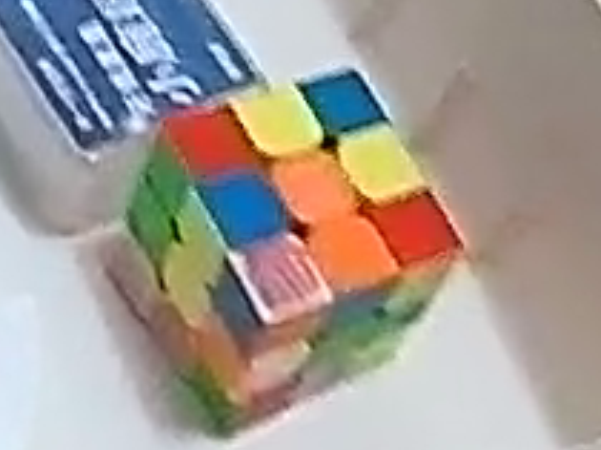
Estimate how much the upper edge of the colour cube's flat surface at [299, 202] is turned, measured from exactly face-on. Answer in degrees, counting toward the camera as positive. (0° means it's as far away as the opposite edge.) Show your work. Normal (right, down, forward): (0.28, -0.53, -0.80)
Result: -35
